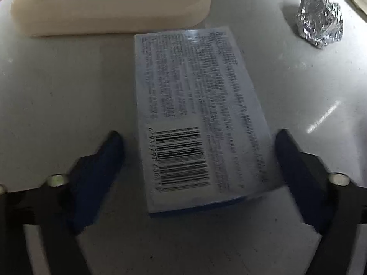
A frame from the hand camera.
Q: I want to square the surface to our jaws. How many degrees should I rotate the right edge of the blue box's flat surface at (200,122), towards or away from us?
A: Turn it towards us by 4 deg
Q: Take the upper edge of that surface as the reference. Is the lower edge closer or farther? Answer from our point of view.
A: Closer
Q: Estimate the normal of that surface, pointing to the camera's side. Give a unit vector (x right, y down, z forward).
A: (0.03, -0.35, -0.94)
